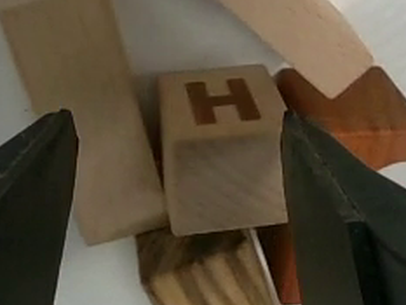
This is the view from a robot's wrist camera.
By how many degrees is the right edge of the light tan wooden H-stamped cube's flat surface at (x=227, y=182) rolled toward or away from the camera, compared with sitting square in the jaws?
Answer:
away by 10 deg
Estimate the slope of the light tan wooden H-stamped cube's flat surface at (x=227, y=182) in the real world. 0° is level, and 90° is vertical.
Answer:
2 deg
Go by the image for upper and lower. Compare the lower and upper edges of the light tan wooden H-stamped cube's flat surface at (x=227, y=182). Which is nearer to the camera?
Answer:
upper
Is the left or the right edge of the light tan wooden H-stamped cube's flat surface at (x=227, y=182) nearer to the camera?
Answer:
left
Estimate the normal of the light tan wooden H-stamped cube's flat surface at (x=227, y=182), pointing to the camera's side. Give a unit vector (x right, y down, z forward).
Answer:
[0.18, 0.63, -0.75]
